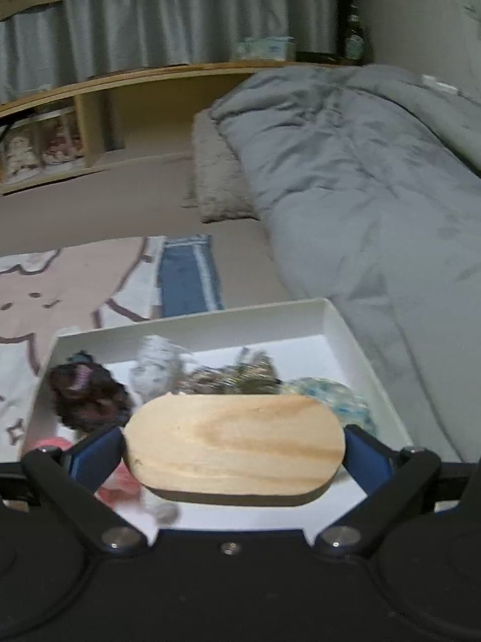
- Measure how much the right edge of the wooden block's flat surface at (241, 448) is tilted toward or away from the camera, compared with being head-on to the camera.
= 3° toward
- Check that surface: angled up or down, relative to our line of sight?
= up
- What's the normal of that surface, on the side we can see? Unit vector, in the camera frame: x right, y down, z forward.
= [-0.06, -0.73, -0.68]
